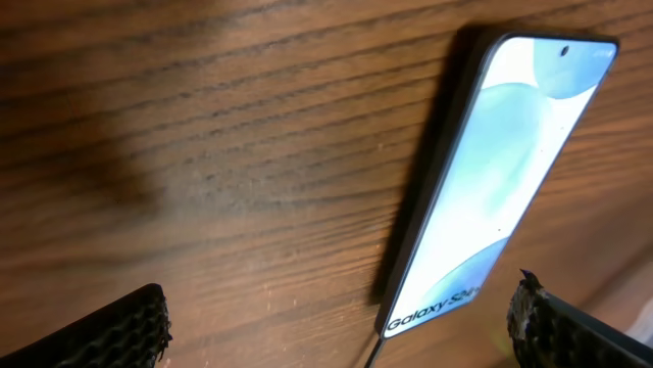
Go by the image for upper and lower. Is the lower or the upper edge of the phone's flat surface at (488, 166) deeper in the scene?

The lower edge

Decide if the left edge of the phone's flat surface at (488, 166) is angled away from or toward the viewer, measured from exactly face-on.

Toward the viewer

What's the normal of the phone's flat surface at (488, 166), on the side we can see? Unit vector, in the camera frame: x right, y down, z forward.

x=0.41, y=0.56, z=-0.73

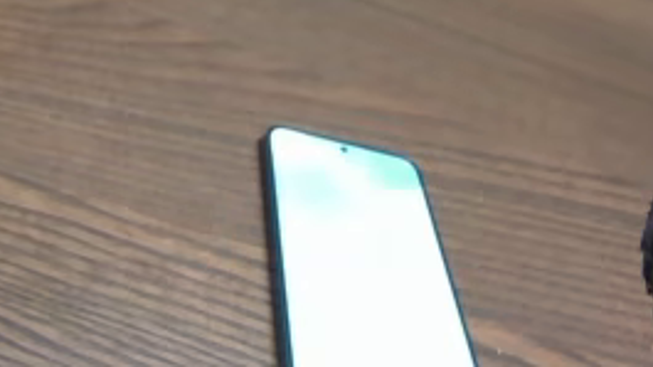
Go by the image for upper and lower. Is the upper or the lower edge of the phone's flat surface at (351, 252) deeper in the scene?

The upper edge

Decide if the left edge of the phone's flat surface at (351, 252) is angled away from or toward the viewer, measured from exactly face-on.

Toward the viewer

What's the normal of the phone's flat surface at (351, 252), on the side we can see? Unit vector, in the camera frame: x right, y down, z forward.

x=0.41, y=-0.60, z=-0.68

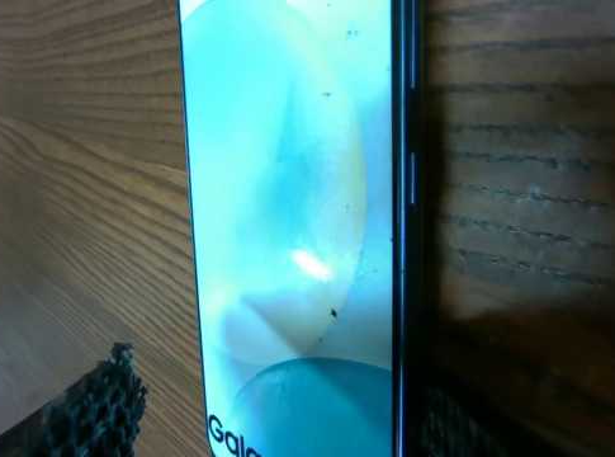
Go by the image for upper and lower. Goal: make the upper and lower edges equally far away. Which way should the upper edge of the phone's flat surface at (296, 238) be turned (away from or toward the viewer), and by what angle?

Turn it away from the viewer by 13°

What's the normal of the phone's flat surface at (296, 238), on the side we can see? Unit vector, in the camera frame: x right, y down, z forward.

x=-0.57, y=0.16, z=-0.81

